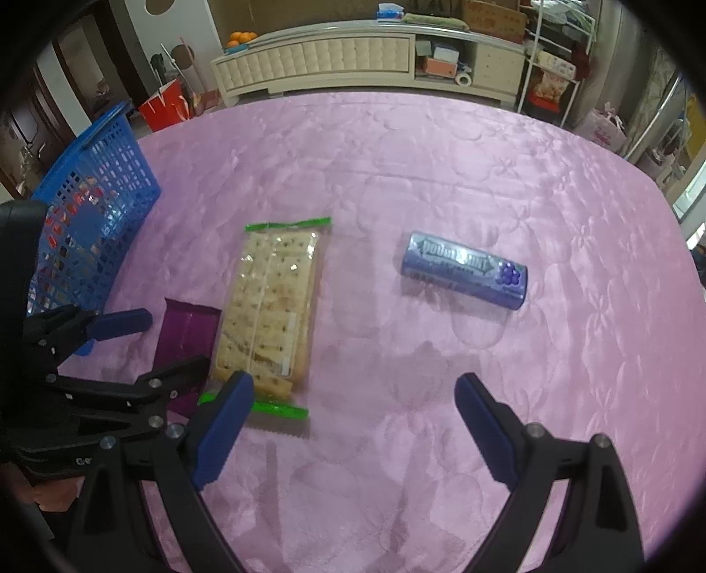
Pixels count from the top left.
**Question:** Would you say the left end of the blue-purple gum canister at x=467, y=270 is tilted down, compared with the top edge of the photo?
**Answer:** Nope

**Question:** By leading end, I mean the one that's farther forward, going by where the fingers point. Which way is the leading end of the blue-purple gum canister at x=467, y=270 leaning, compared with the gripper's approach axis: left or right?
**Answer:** Left

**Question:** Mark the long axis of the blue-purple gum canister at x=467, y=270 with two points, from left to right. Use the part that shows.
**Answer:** x=405, y=249 and x=527, y=292

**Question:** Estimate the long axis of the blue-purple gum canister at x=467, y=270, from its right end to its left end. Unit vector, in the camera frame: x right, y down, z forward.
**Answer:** (-0.92, -0.31, 0.25)

